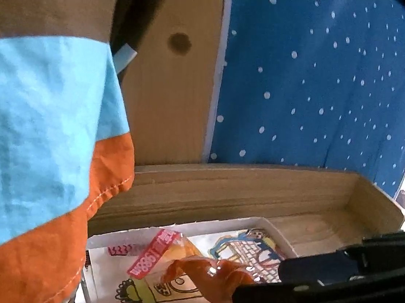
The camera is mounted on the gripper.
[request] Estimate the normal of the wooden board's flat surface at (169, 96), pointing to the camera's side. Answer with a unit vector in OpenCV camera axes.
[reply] [0.50, 0.40, -0.77]
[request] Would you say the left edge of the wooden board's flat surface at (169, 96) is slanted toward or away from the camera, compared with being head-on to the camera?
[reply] Toward.
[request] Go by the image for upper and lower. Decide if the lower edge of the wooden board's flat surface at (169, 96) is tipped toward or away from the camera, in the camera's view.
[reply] Away.
